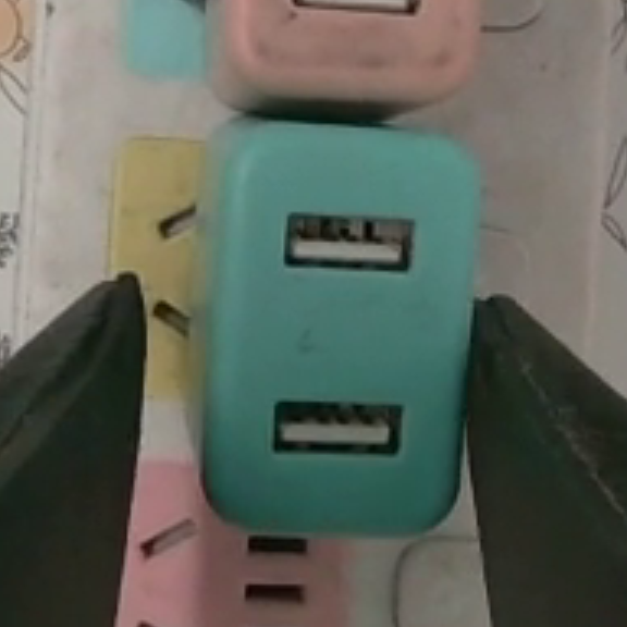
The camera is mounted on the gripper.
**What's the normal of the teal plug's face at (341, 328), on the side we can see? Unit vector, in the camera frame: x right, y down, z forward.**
x=0.11, y=0.18, z=-0.98

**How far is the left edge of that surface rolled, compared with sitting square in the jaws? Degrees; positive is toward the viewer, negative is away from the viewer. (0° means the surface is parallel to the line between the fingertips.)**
7

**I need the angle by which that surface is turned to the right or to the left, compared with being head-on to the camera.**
8° to the right.

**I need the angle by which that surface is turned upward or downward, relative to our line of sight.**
11° downward.

